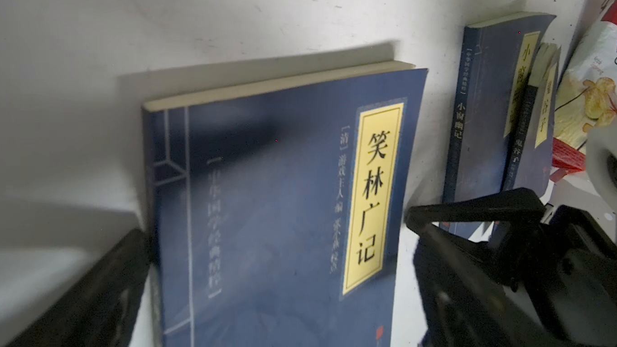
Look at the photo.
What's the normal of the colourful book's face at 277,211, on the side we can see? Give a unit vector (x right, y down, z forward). [0.63, 0.44, -0.64]
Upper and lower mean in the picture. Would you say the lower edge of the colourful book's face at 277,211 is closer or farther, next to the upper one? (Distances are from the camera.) Farther.
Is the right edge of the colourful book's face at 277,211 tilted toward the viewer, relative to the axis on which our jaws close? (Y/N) N
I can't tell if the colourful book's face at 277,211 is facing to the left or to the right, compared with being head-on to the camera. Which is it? Right.
